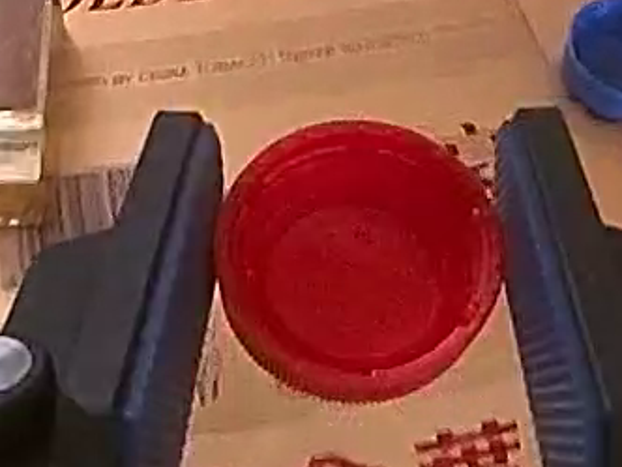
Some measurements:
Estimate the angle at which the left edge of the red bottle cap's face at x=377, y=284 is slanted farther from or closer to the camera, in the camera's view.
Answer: Closer to the camera by 7°
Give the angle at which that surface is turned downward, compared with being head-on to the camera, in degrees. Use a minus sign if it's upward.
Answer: 4
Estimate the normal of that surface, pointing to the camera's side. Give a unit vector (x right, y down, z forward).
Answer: [0.06, 0.03, -1.00]
